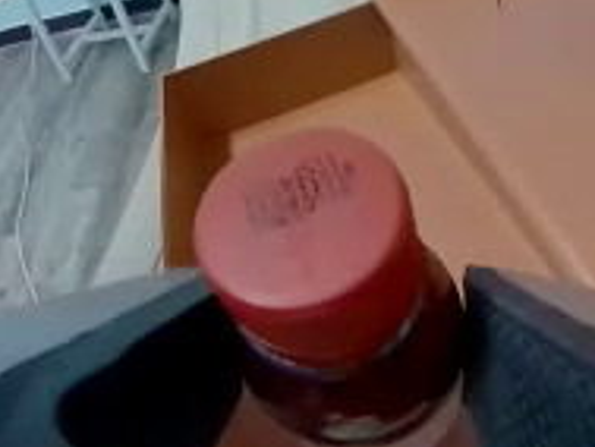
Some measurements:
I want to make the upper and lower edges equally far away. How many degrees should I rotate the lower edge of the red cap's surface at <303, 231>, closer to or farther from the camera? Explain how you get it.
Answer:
Normal (right, down, forward): (-0.31, -0.43, -0.85)
Result: turn it farther from the camera by 26°
